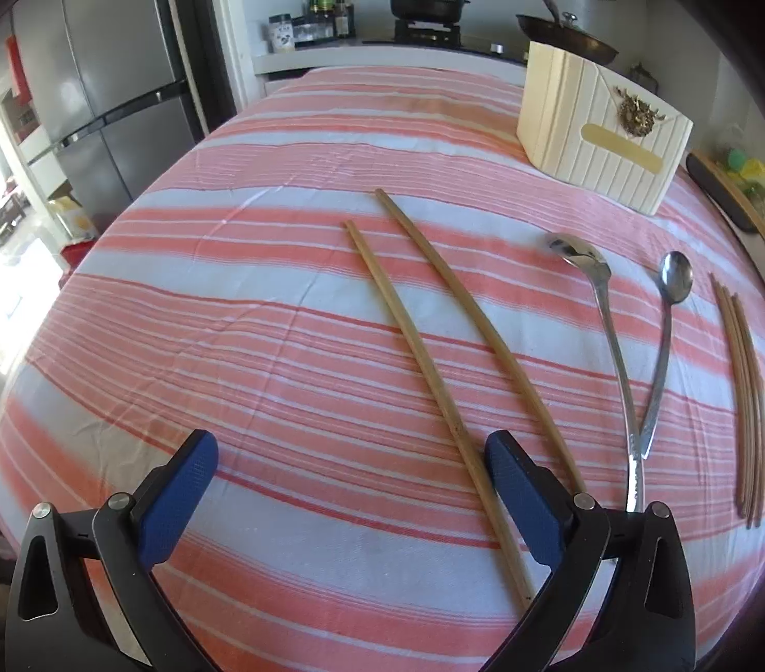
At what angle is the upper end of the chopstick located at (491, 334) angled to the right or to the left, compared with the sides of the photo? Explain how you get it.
Ends: upper (375, 189); lower (582, 493)
Result: To the left by 34°
